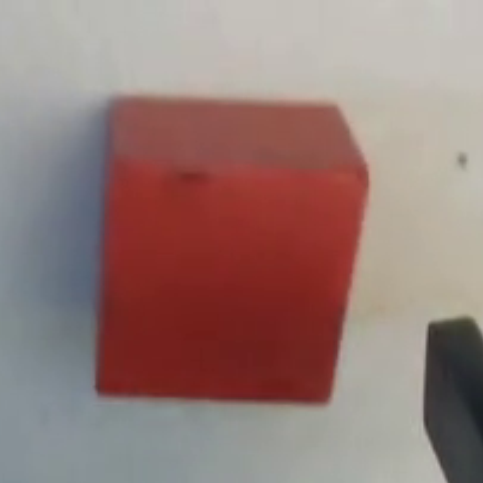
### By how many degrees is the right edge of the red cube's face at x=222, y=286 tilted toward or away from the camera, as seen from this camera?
Away by 5 deg.

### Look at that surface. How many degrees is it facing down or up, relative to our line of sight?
Down by 23 deg.

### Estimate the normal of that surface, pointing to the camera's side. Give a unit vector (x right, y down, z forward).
x=0.08, y=0.36, z=-0.93

